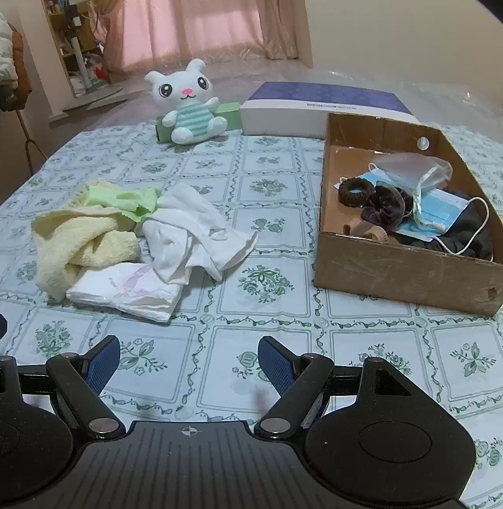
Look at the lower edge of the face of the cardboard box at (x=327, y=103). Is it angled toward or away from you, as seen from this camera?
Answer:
toward me
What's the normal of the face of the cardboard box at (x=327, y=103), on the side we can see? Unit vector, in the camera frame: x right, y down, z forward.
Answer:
(-0.07, -0.72, -0.69)
